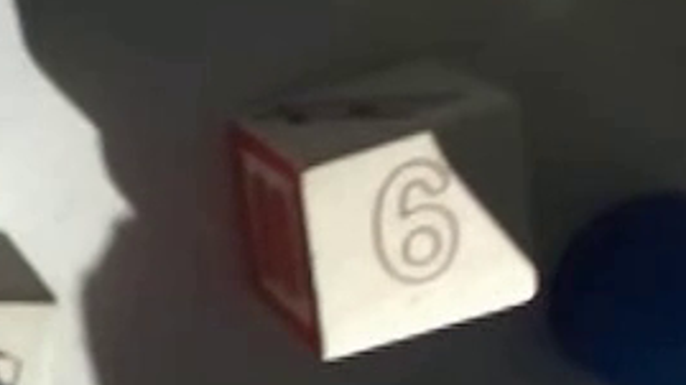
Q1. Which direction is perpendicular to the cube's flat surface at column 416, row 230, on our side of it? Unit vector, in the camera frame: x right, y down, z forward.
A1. (0.38, 0.25, -0.89)

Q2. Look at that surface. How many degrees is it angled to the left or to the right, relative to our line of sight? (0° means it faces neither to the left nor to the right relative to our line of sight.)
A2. 25° right

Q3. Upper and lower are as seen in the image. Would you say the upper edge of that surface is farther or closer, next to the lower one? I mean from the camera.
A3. closer

